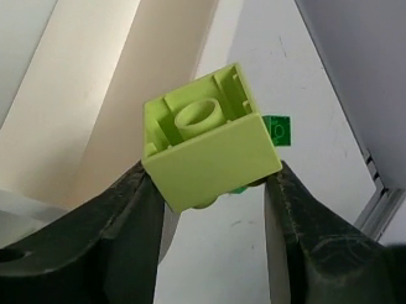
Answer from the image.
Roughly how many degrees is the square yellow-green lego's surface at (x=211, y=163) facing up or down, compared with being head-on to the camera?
26 deg down
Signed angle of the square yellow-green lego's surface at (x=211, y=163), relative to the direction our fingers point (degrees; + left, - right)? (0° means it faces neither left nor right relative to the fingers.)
-5
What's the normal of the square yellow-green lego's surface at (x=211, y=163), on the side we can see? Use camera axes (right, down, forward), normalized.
x=0.02, y=0.41, z=-0.91
